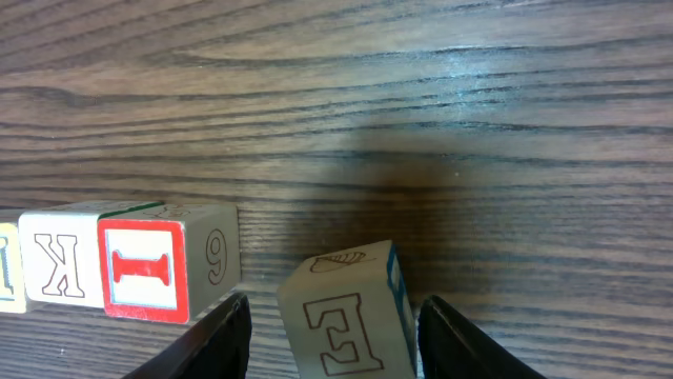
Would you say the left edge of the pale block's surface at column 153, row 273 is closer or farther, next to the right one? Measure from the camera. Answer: Farther.
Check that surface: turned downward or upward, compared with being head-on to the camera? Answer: Down.
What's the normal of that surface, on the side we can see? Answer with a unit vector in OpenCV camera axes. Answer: x=-0.21, y=0.09, z=-0.97
